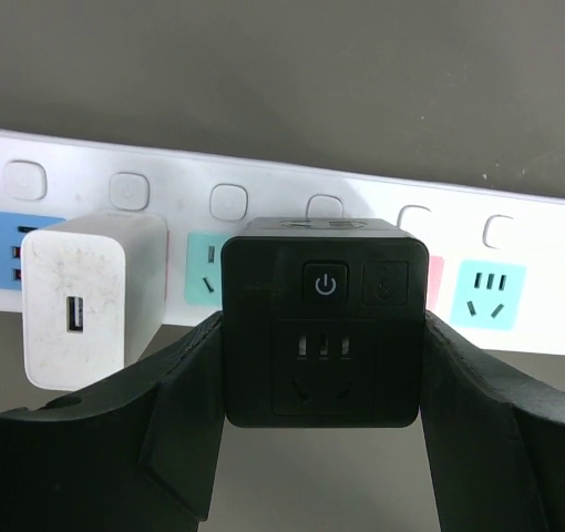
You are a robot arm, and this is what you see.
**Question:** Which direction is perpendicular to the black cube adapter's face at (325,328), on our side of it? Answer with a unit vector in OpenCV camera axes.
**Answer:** x=-0.06, y=0.13, z=-0.99

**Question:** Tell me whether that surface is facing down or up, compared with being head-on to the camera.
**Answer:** Down

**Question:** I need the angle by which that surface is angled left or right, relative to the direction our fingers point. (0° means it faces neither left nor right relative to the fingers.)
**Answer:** 4° right

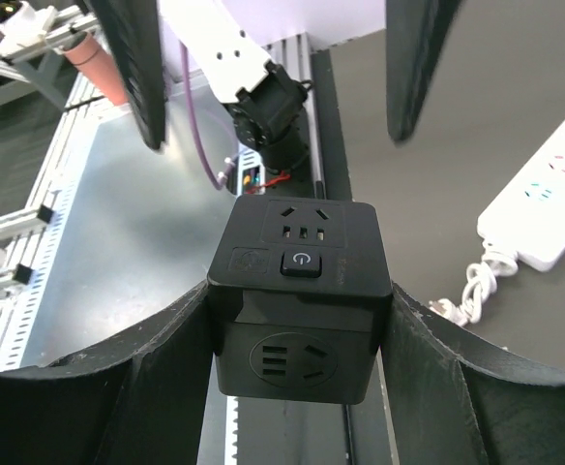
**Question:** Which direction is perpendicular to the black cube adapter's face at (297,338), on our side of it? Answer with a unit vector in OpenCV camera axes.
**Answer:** x=-0.09, y=0.54, z=-0.84

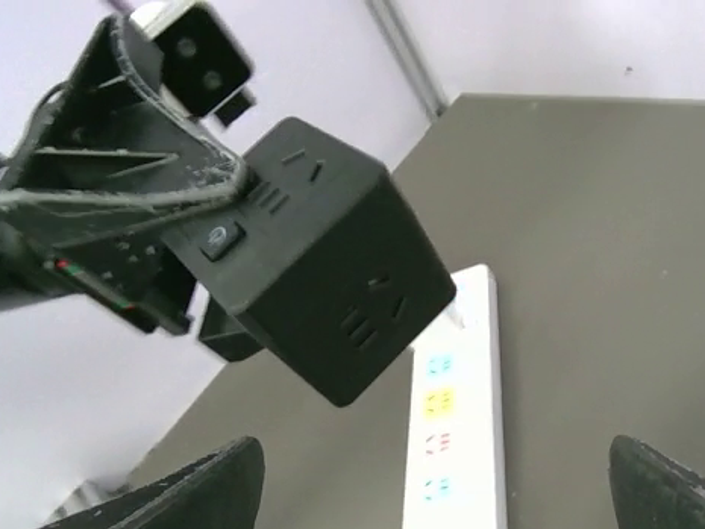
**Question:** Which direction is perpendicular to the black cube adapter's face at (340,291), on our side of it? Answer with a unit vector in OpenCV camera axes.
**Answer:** x=0.54, y=0.38, z=-0.75

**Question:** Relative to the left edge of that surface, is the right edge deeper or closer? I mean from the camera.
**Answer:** Deeper

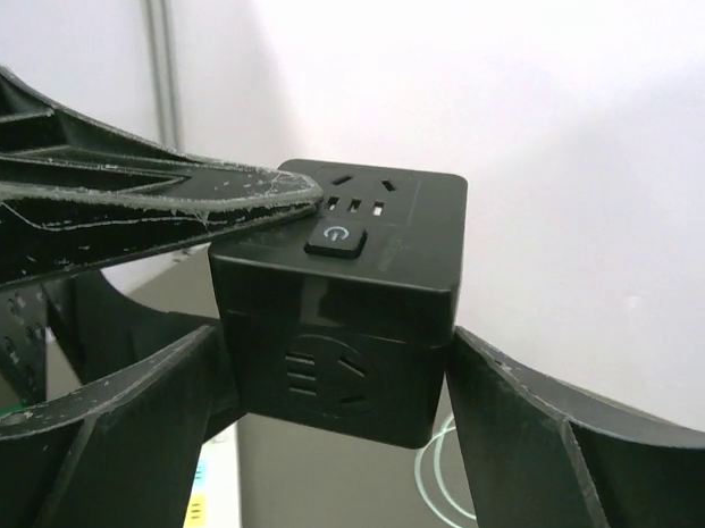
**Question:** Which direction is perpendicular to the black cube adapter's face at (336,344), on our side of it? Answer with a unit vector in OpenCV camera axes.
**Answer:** x=-0.23, y=0.55, z=-0.81

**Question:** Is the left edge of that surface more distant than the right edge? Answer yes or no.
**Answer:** Yes

